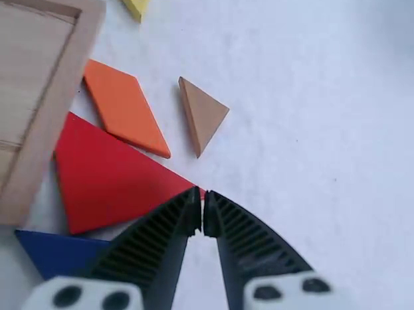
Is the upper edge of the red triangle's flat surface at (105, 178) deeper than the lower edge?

Yes

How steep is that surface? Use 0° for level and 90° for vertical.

3°

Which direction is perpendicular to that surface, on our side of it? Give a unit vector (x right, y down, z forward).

(0.24, -0.26, -0.93)

